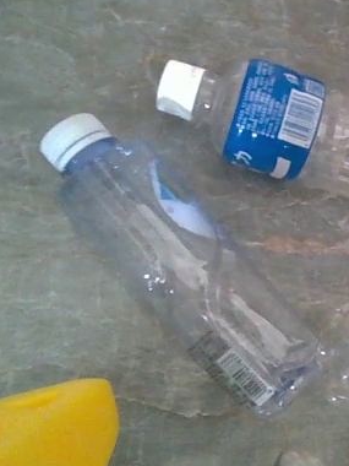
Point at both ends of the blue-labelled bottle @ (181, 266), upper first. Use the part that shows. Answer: (60, 122) and (294, 398)
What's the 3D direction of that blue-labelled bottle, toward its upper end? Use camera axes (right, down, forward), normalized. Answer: [-0.62, -0.76, 0.18]
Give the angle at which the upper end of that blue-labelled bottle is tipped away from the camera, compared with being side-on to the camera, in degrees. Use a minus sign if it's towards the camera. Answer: 8
